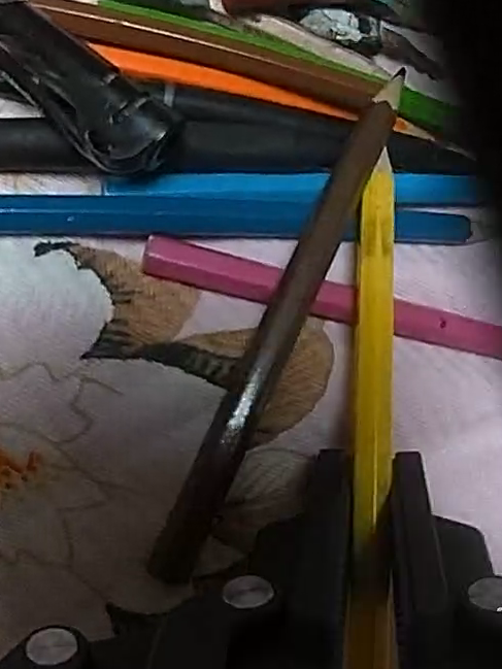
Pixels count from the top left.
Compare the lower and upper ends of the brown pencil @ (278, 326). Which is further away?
the upper end
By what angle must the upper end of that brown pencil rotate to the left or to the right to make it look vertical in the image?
turn it to the left by 25°
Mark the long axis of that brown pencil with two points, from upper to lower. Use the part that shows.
(400, 74) and (165, 581)
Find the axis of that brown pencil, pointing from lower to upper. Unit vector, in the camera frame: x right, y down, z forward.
x=0.42, y=-0.88, z=0.22
